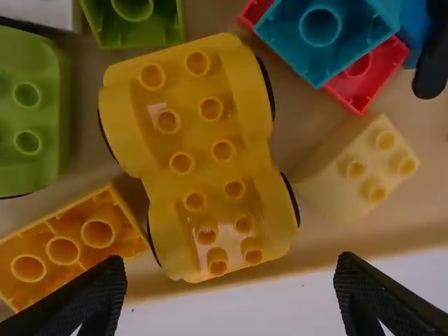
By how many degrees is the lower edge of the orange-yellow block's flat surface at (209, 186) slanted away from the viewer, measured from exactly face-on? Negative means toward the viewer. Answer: 16
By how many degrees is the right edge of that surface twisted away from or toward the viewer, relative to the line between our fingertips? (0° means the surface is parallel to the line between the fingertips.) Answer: 6 degrees away
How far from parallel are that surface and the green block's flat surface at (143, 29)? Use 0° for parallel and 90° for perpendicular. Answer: 12 degrees
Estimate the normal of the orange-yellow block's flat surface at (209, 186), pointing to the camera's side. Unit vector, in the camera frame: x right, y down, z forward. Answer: [0.09, 0.21, -0.97]
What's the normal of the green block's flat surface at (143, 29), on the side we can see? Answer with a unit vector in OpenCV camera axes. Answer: [0.03, 0.40, -0.92]
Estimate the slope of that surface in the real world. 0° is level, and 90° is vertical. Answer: 8 degrees
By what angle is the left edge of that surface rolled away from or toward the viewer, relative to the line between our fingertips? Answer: 3 degrees toward
